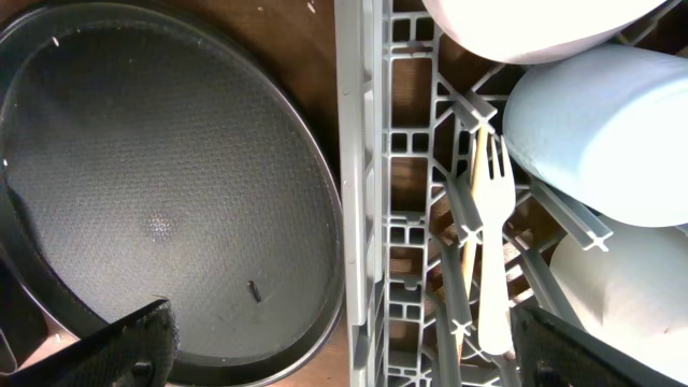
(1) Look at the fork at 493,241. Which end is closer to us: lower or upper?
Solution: The upper end.
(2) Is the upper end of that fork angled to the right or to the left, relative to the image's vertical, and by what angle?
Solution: 0 deg.
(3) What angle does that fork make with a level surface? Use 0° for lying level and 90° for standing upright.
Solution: 3 deg.
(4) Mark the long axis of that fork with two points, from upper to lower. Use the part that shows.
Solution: 492,135 and 494,354
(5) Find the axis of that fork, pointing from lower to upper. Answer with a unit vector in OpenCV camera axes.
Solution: x=-0.16, y=-0.92, z=-0.36
